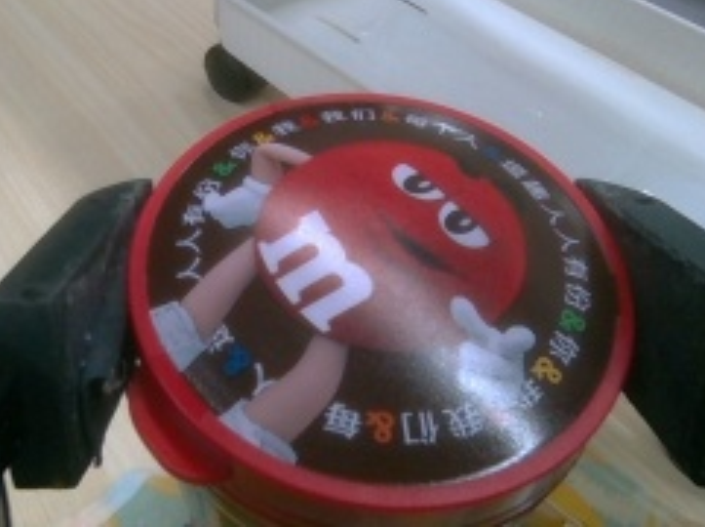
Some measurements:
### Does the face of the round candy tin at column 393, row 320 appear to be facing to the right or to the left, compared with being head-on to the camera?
Right.

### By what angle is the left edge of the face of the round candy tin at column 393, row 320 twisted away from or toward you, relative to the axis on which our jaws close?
Toward by 2°.

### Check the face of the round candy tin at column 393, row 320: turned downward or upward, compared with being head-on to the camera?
Up.

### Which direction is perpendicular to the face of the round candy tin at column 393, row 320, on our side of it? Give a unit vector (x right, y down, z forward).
(0.11, -0.55, -0.83)

